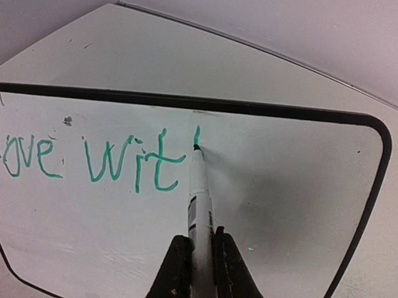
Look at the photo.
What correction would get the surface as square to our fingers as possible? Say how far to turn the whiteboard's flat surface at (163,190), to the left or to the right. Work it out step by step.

Normal (right, down, forward): [-0.14, 0.36, -0.92]
Fingers: [0.00, -0.57, 0.82]
Result: turn it right by 8°

